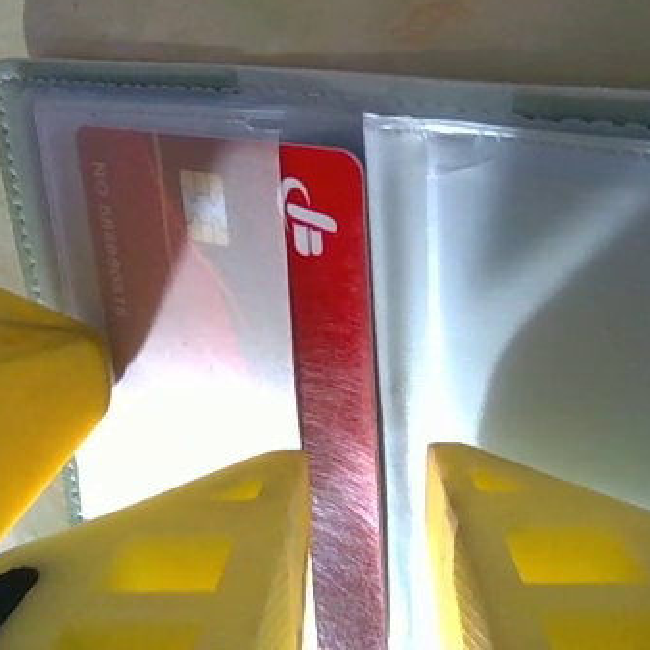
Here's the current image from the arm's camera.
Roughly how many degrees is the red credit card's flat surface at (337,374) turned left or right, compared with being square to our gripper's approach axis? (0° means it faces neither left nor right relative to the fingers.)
33 deg left
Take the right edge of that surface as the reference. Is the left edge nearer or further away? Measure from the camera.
further away
